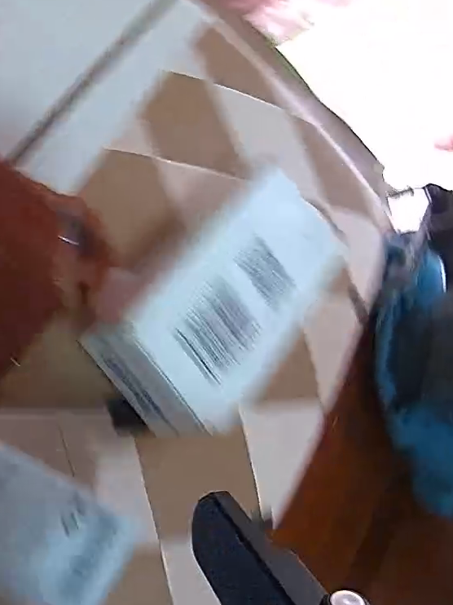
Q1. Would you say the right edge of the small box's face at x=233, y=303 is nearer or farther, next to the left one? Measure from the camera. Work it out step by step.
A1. Normal (right, down, forward): (0.65, -0.12, -0.75)
Result: Farther.

